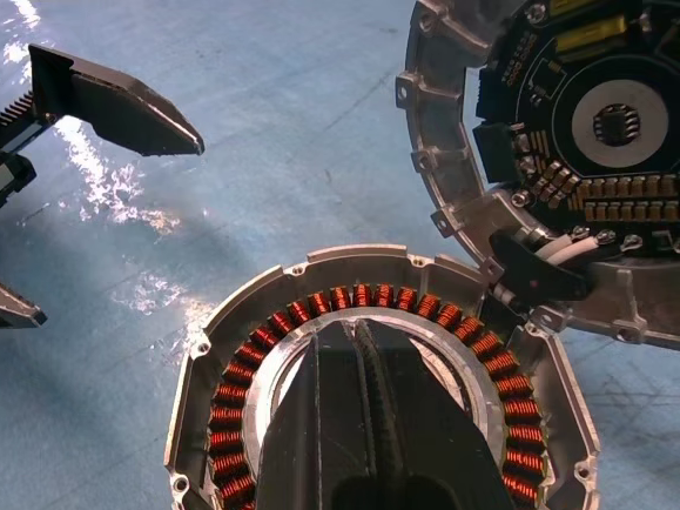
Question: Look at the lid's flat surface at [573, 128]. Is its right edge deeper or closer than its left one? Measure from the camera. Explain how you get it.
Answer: Normal (right, down, forward): [-0.72, 0.45, -0.52]
Result: Closer

